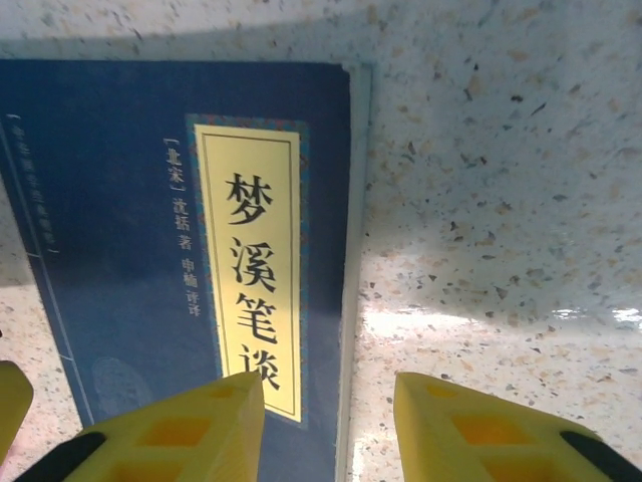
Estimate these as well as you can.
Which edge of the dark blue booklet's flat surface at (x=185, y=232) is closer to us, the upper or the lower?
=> the upper edge
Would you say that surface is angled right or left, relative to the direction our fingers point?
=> left
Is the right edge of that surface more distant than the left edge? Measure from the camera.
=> nope
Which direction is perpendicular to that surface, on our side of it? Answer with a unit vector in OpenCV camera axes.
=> [-0.34, 0.40, -0.85]
